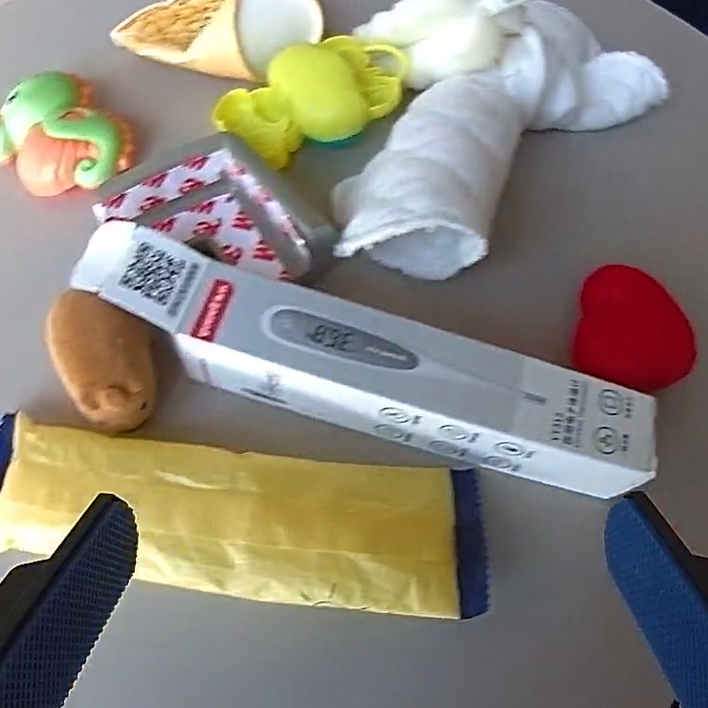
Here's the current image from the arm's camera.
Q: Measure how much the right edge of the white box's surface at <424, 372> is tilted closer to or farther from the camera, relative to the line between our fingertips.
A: Farther by 5°
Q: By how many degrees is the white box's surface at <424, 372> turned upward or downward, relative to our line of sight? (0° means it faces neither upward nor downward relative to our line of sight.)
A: Up by 24°
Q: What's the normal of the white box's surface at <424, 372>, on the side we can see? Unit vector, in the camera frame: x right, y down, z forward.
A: [0.07, -0.43, -0.90]
